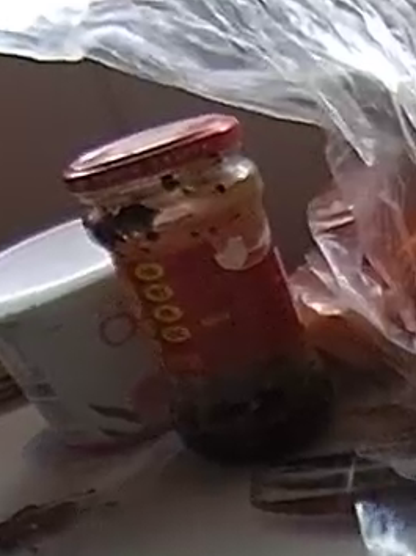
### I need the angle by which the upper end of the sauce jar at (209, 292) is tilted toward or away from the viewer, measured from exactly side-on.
Toward by 17°.

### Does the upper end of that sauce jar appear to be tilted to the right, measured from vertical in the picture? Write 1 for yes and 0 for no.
0

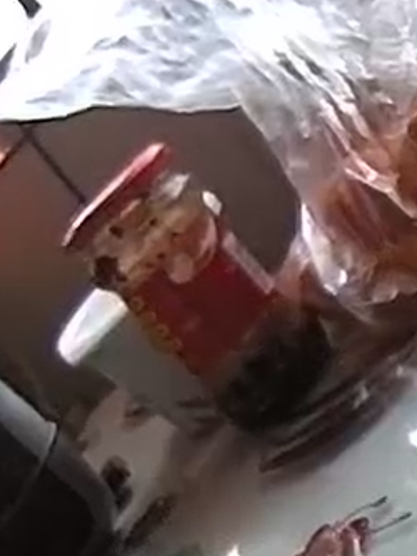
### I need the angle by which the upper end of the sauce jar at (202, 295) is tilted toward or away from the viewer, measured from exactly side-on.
Toward by 13°.

